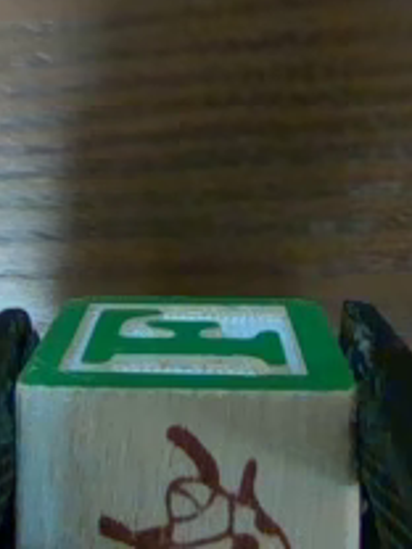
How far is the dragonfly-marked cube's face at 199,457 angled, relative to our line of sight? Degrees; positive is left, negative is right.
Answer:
-5
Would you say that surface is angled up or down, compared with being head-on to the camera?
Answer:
down
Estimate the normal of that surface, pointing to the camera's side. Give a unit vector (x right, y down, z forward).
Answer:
[0.09, 0.22, -0.97]
